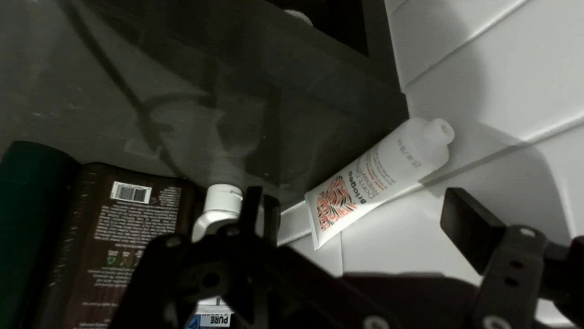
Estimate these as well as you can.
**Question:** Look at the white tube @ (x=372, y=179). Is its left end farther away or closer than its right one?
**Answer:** Farther away

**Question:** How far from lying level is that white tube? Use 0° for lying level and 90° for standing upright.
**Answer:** 3 deg

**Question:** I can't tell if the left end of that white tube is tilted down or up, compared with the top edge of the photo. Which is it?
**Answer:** Down

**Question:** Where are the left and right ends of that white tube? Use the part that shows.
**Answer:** (x=301, y=228) and (x=451, y=125)

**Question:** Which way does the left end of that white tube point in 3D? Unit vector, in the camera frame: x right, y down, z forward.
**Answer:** [-0.45, 0.47, 0.76]

